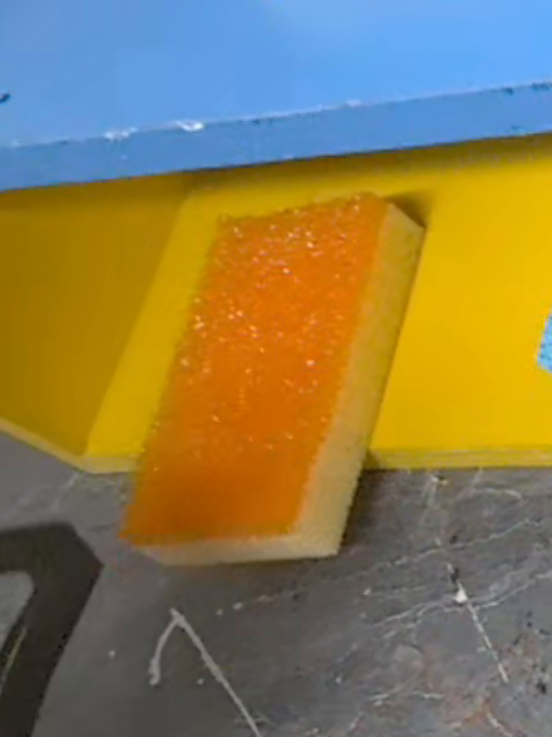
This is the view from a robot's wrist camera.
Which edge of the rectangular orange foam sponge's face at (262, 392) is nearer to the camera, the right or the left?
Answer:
The right edge.
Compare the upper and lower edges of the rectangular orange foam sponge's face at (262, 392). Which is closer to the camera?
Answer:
The lower edge.
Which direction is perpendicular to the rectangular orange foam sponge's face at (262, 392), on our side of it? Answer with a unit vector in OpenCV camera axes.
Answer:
x=-0.68, y=-0.46, z=-0.56
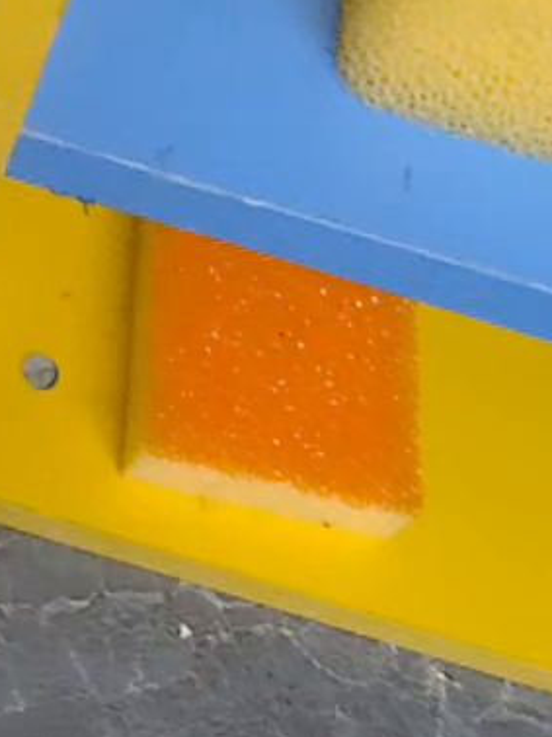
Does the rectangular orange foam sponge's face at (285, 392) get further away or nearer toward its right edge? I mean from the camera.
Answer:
Further away.
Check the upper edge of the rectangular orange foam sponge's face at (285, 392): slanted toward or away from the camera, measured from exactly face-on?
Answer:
Away from the camera.
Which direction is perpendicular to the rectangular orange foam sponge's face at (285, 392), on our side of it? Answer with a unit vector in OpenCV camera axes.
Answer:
x=0.38, y=-0.43, z=-0.82
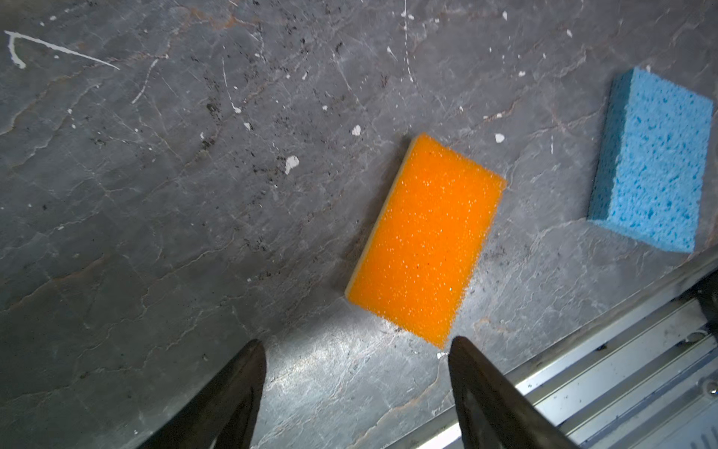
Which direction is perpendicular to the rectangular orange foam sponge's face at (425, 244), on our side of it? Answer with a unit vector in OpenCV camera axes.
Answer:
x=0.10, y=-0.04, z=-0.99
